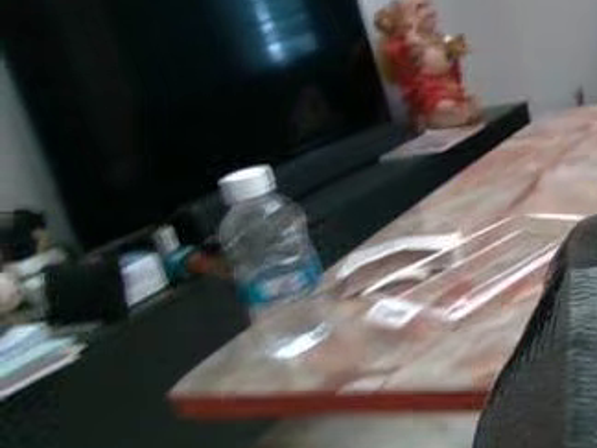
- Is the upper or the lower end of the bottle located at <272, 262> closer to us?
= upper
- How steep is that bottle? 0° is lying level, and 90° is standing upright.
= 82°
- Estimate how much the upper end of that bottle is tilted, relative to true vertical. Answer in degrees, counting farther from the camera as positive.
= 8
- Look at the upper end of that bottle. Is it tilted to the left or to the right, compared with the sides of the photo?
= left
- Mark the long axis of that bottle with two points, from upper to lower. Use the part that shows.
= <240, 170> and <304, 352>
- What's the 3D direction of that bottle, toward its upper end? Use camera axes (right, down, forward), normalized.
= (-0.31, -0.94, -0.11)
